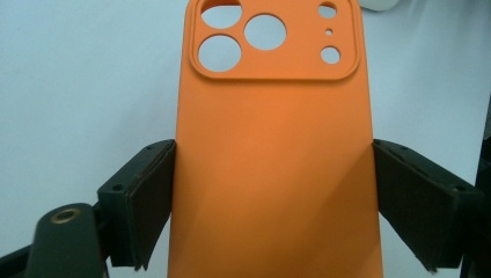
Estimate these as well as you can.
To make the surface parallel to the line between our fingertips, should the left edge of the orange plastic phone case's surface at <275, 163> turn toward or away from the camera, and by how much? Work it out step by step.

Normal (right, down, forward): [0.01, -0.17, -0.99]
Line between the fingertips: [1.00, 0.01, 0.00]
Result: 0 degrees.

